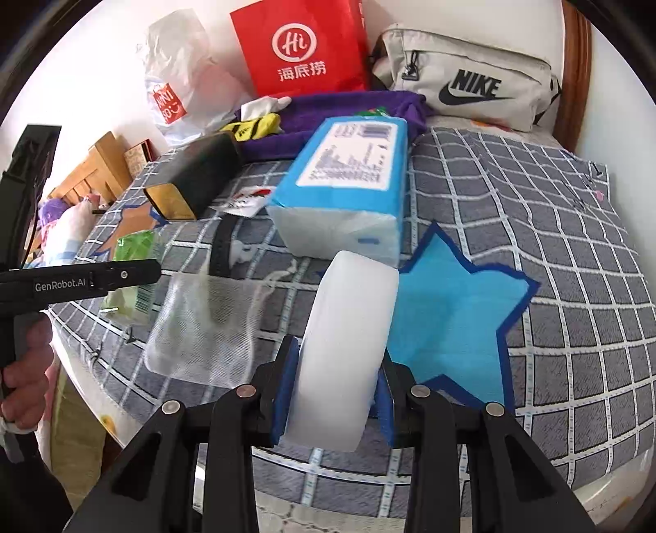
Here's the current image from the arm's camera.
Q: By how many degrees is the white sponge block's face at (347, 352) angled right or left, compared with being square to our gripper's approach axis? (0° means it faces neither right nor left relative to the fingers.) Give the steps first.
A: Normal (right, down, forward): x=0.09, y=-0.28, z=-0.96
Fingers: x=0.02, y=-0.21, z=0.98
Result: 7 degrees right
